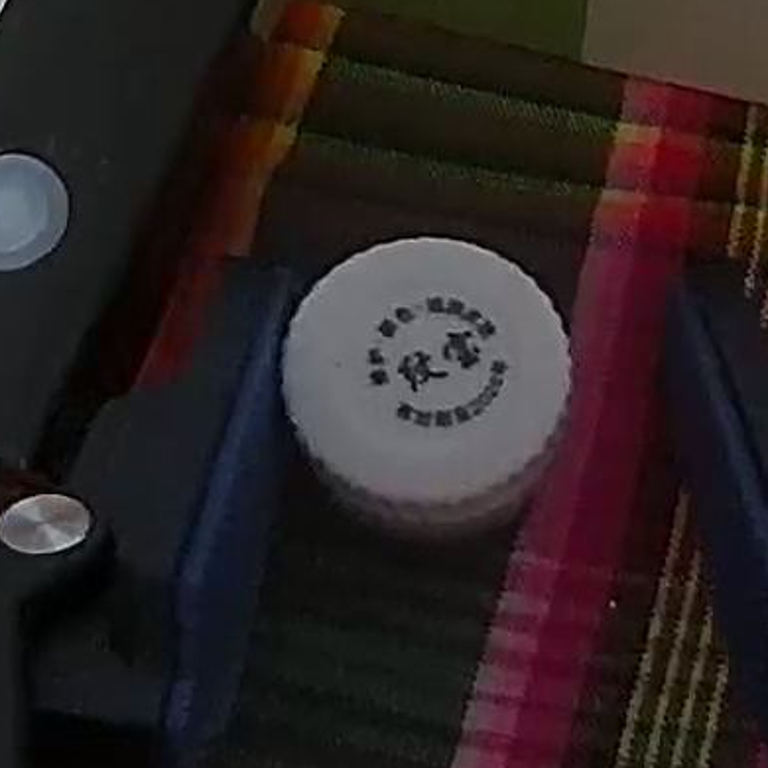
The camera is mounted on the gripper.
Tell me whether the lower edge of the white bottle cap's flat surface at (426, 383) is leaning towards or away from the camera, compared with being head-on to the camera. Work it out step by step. Normal (right, down, forward): (-0.05, -0.24, -0.97)
Result: towards
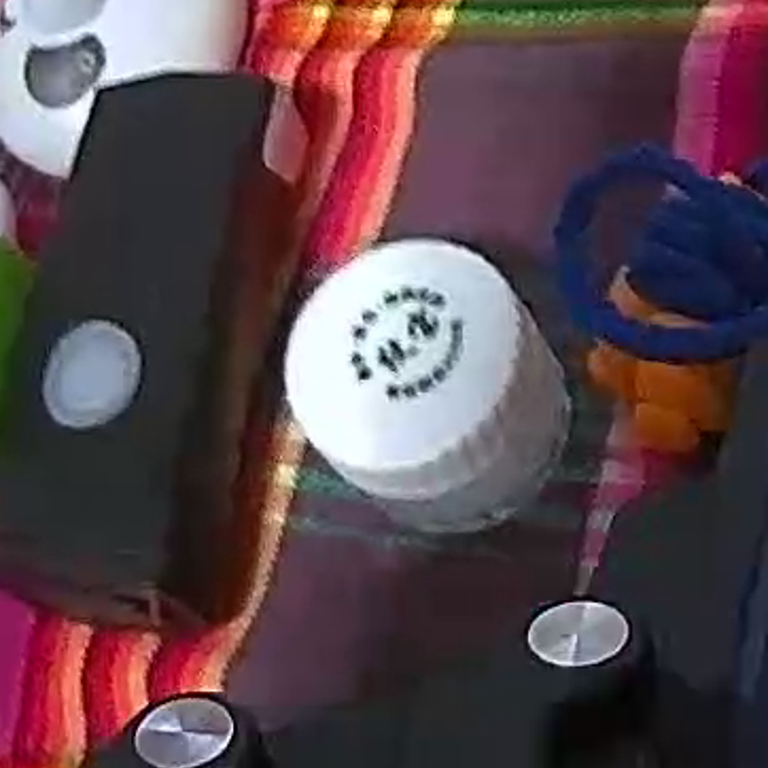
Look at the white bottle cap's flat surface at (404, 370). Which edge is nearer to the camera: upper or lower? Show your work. Normal (right, down, forward): (-0.39, -0.42, -0.82)
Result: lower
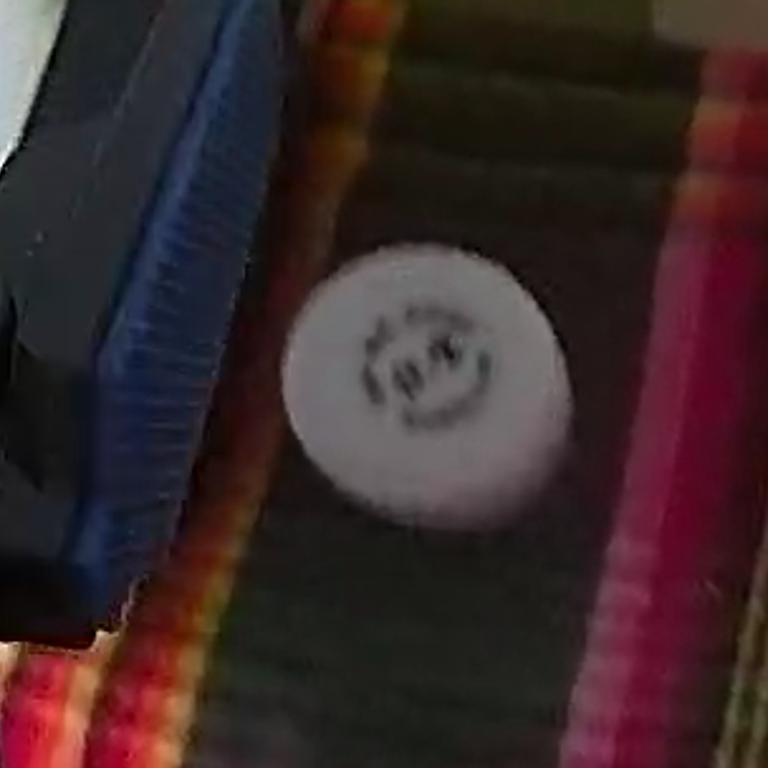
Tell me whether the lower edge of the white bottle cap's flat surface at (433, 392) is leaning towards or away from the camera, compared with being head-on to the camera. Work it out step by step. Normal (right, down, forward): (-0.21, -0.28, -0.94)
Result: towards
